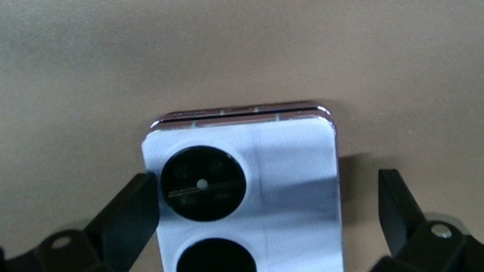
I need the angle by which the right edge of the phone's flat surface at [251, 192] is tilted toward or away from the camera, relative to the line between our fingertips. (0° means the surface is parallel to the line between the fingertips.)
Away by 1°

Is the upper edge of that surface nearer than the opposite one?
Yes

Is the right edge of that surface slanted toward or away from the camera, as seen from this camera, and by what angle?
Toward by 4°

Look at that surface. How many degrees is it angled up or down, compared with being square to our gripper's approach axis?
Down by 3°

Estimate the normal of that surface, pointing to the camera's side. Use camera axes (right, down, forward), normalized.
x=-0.09, y=0.40, z=-0.91

